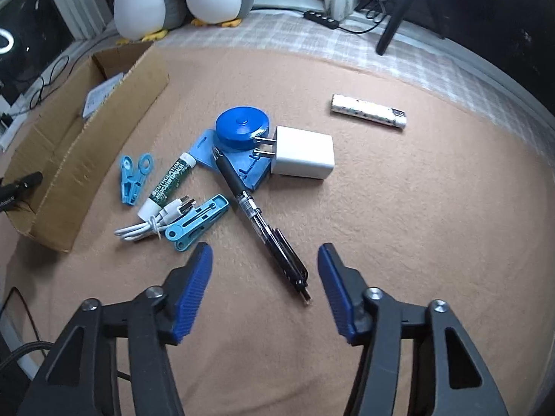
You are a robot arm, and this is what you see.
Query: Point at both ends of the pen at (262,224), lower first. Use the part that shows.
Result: (314,300) and (211,147)
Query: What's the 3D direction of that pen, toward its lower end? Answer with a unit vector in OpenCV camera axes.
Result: (0.56, 0.79, -0.24)
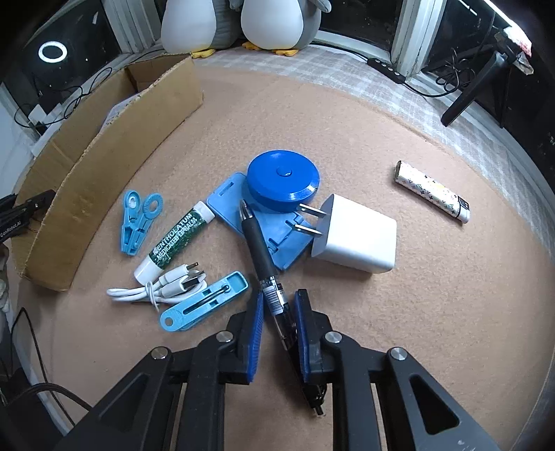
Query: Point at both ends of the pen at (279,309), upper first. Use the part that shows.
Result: (241,199) and (320,415)
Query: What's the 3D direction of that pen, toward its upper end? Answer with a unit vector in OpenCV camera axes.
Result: (-0.33, -0.88, 0.33)
